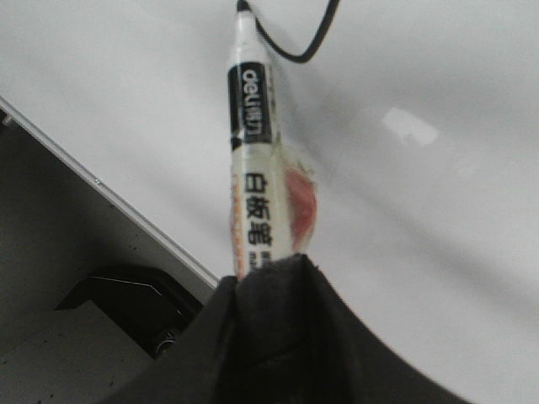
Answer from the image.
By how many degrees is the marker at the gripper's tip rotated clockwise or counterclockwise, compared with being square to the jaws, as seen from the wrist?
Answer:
Counterclockwise by 5°
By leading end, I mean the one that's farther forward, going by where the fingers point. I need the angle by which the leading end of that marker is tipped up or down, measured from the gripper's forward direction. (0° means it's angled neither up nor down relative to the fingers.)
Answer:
Up by 47°
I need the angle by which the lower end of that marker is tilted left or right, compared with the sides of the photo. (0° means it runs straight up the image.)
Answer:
Right by 5°
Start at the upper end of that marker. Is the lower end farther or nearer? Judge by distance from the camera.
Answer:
Nearer
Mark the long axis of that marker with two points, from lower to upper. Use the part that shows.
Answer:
(266, 277) and (243, 1)
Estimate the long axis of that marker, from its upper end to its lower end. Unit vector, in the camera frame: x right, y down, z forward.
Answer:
[0.09, 0.93, -0.35]
